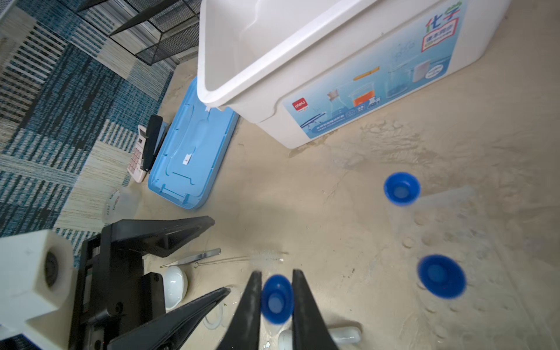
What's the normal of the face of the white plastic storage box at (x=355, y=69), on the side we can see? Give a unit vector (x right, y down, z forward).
x=0.21, y=0.91, z=-0.37
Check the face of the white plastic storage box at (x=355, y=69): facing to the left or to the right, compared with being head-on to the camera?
Right
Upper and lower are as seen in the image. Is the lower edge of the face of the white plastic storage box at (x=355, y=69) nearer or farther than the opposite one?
Farther
